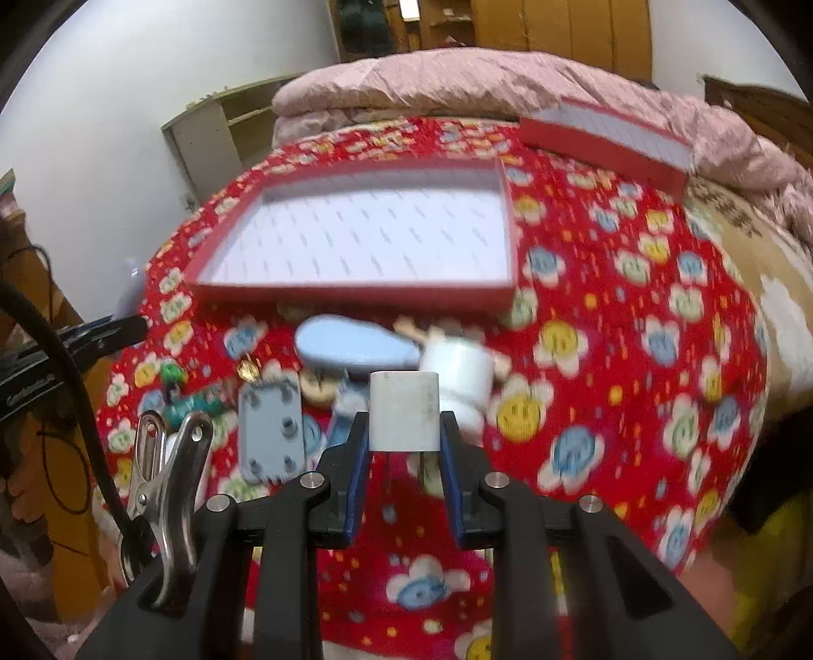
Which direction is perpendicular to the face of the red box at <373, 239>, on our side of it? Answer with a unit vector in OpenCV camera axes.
(-0.13, -0.55, -0.83)
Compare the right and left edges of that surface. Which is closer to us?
Right.
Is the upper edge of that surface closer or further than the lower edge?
Further.
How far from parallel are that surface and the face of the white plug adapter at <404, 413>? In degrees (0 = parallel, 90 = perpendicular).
16°.
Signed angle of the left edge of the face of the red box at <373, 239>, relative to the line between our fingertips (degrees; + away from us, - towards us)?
8
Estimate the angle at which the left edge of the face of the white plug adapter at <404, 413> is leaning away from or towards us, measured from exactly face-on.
1° towards.
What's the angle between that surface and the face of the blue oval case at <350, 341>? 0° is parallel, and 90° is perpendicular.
28°.
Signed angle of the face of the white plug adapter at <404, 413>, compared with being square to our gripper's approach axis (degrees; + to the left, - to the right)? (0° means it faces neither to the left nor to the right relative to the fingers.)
-1
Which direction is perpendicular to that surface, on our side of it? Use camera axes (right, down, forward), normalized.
(0.02, -0.35, -0.94)
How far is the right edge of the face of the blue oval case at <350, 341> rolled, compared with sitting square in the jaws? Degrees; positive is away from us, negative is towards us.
4
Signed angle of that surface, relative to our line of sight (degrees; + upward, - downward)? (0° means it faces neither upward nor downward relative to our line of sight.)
46
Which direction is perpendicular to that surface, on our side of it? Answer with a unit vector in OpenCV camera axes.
(0.07, -0.74, -0.67)
